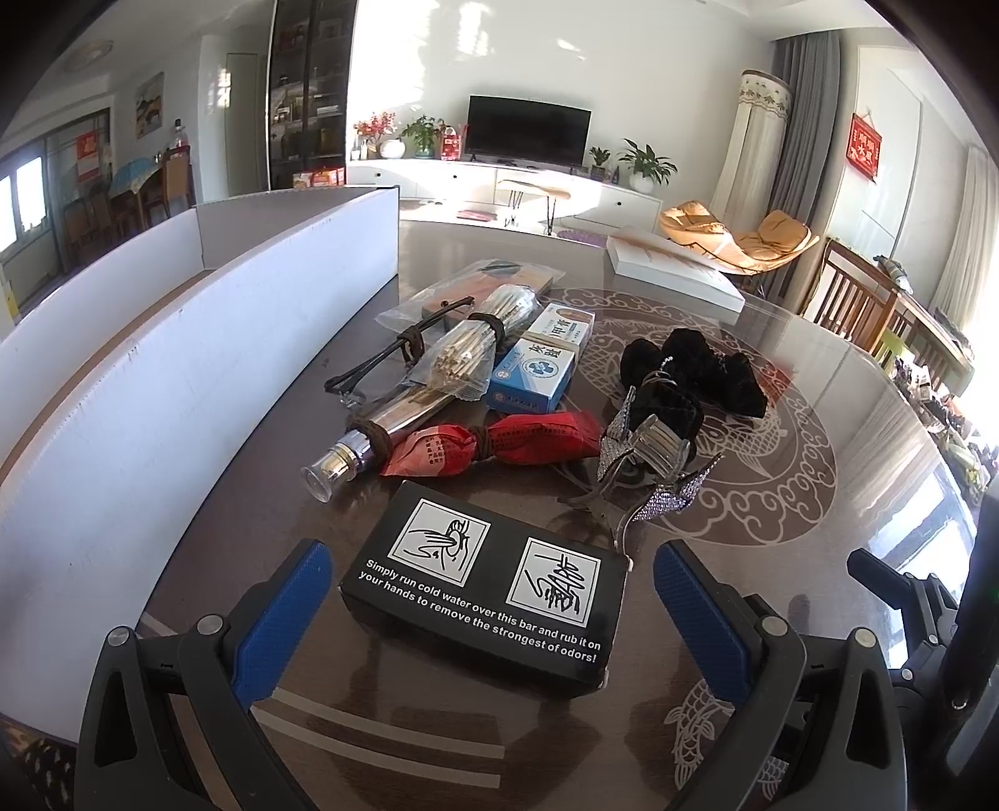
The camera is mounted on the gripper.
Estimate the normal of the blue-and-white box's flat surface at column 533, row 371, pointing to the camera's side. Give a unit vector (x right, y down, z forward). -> (0.05, -0.80, -0.60)
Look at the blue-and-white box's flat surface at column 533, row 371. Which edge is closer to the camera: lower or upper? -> the lower edge
